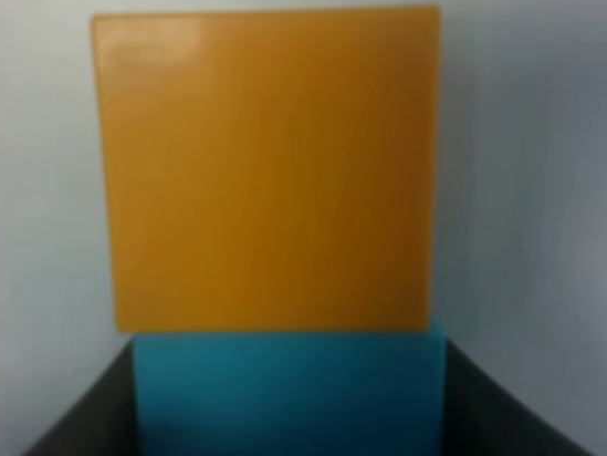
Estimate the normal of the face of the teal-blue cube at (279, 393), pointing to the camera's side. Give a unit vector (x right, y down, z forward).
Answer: (0.02, 0.30, -0.95)
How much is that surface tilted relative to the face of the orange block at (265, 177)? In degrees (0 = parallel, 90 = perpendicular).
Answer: 1°
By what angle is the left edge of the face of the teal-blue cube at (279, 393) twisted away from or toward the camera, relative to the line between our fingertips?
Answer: 4° away
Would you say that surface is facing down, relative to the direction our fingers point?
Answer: No
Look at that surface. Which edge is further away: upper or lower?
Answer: Lower
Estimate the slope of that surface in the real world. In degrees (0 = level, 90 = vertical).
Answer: 3°
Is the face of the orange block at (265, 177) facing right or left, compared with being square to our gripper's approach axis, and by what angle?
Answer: 4° left
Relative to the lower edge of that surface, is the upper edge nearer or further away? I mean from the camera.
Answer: Nearer
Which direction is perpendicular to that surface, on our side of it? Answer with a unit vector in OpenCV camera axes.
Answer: (0.04, 0.31, -0.95)
